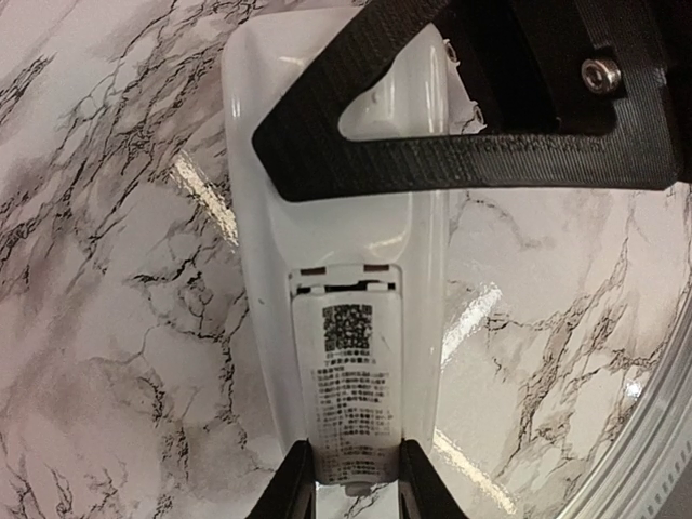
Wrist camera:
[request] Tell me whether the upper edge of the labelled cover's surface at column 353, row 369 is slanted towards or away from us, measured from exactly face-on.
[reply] Towards.
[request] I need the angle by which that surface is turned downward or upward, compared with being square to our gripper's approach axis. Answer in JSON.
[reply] {"direction": "up", "degrees": 12}
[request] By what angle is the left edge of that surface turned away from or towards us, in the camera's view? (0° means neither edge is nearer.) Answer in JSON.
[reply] {"direction": "away", "degrees": 1}
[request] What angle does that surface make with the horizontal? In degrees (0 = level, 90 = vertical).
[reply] 20 degrees.
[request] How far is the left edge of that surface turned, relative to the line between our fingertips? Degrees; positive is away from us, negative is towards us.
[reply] 0
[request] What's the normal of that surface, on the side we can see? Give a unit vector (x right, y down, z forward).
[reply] (-0.03, 0.19, -0.98)
